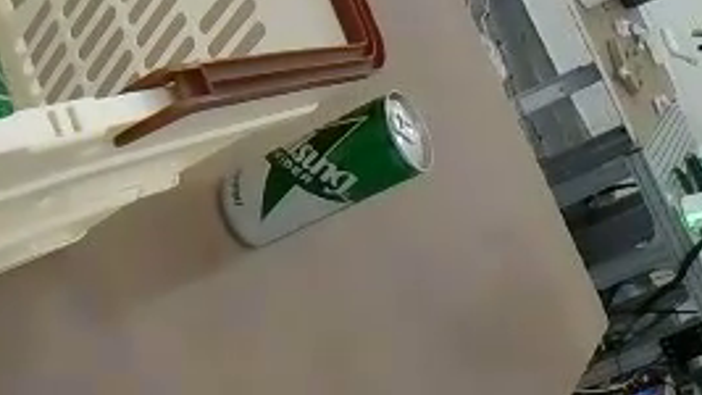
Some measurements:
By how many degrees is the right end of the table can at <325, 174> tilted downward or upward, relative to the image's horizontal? 26° up
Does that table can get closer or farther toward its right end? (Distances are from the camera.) Closer
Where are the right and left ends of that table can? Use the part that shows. <425, 127> and <225, 223>
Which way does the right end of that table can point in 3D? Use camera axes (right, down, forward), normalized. (0.83, -0.37, -0.42)
